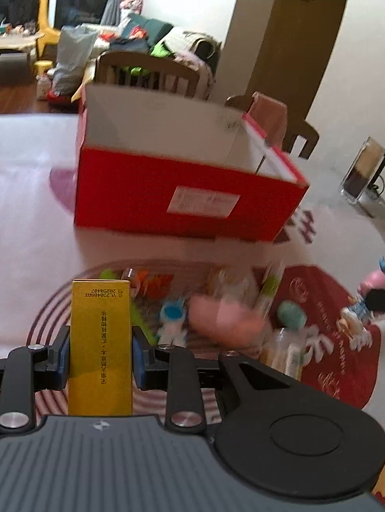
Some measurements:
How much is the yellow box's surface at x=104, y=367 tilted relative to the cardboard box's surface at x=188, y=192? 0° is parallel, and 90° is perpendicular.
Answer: 79°.
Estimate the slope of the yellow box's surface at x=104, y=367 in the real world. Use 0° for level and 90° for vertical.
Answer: 18°.
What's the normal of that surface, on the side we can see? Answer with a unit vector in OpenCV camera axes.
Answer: x=0.28, y=-0.42, z=-0.86
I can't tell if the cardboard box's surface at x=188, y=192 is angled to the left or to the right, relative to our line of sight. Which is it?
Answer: Right.
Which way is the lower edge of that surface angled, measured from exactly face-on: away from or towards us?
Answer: Away.
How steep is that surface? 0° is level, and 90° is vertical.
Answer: 85°.
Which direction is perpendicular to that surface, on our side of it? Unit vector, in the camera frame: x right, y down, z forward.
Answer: x=0.21, y=0.81, z=-0.55
